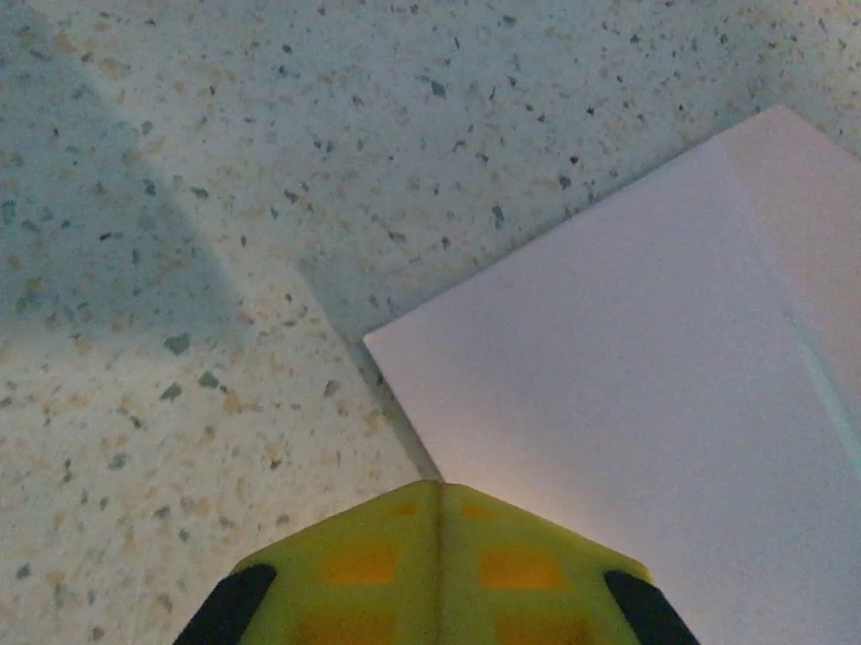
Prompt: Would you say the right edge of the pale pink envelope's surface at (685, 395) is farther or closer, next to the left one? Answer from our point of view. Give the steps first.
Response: Normal (right, down, forward): x=0.29, y=-0.12, z=-0.95
Result: Farther

